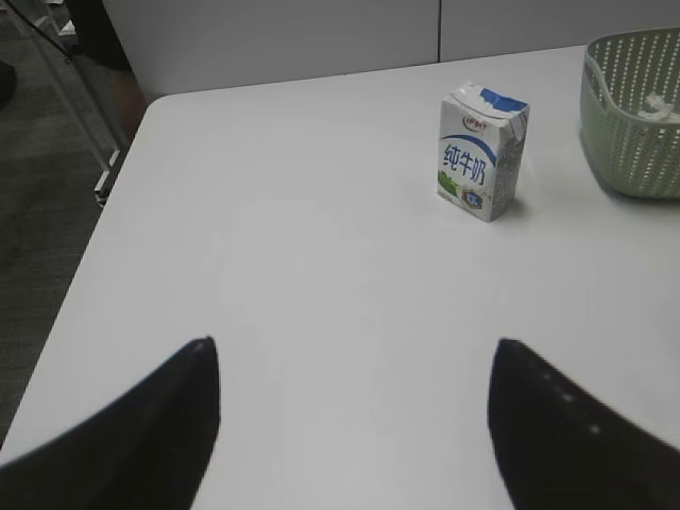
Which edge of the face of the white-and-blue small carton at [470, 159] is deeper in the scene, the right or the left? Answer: left
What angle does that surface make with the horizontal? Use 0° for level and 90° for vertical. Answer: 87 degrees
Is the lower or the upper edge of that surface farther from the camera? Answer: lower
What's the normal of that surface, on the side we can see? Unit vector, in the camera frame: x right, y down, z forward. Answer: (-0.74, 0.56, -0.37)
